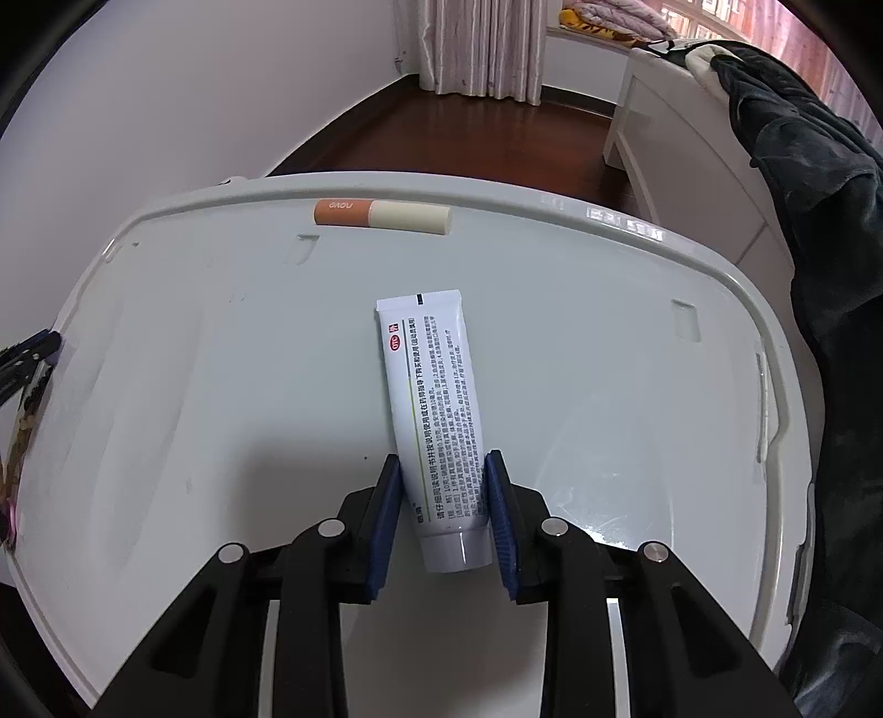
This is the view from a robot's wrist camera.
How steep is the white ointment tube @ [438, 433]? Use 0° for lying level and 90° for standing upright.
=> 4°
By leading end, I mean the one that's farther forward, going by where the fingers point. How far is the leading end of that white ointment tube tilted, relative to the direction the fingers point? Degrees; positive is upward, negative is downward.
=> 54
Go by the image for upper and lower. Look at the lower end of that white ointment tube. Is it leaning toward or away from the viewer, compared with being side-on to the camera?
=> Toward
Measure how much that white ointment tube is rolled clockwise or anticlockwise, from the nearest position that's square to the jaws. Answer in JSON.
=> {"direction": "anticlockwise", "degrees": 10}
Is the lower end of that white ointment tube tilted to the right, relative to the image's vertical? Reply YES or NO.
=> YES
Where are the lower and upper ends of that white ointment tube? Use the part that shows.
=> [458, 571] and [419, 293]
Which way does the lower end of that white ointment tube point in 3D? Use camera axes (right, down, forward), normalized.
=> x=0.14, y=0.89, z=-0.43
